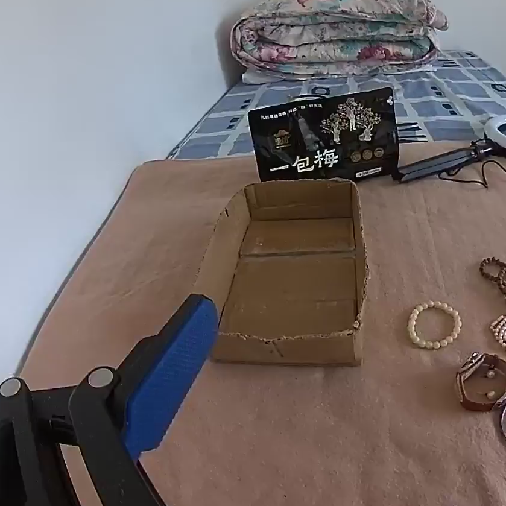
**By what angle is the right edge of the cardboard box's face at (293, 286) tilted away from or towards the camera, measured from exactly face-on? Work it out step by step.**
Normal (right, down, forward): x=-0.21, y=-0.75, z=-0.63
Result: 12 degrees towards

